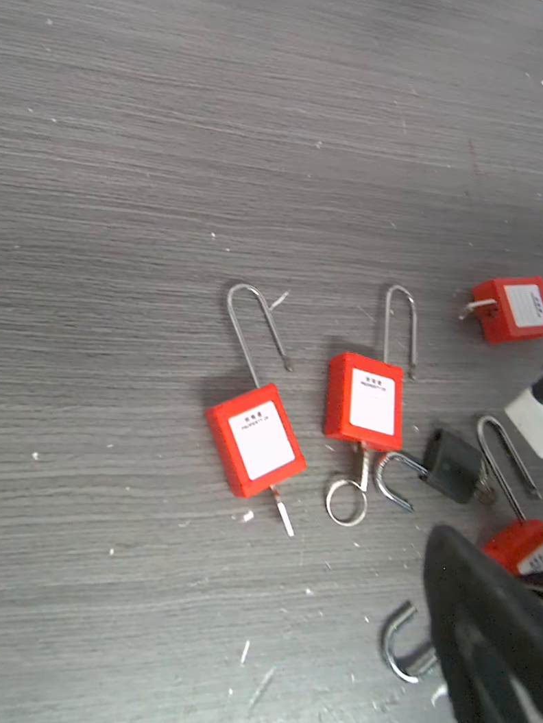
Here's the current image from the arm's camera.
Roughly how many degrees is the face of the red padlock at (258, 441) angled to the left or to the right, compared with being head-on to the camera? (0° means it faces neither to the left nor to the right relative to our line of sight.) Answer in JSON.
{"direction": "right", "degrees": 20}
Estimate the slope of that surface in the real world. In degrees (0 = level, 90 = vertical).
1°
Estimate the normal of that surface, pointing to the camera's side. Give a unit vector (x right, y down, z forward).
x=0.37, y=-0.20, z=-0.91
